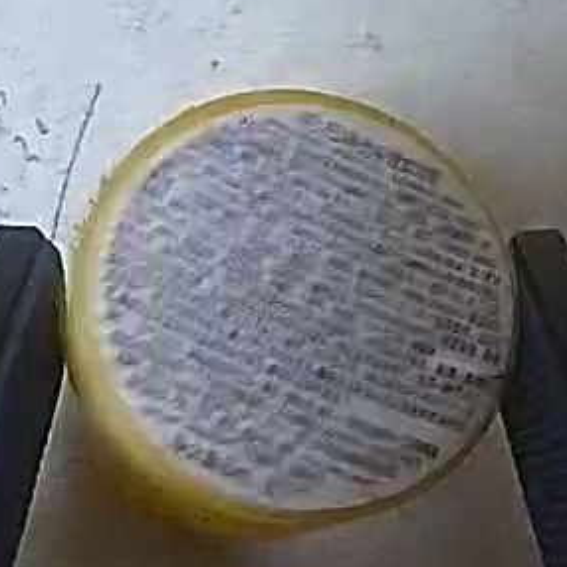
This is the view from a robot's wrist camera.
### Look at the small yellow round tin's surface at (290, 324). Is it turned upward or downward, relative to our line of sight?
up

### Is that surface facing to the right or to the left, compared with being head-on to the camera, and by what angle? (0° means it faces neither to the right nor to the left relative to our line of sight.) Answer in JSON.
{"direction": "right", "degrees": 6}

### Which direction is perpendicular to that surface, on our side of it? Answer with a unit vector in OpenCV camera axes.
x=0.09, y=-0.23, z=-0.97

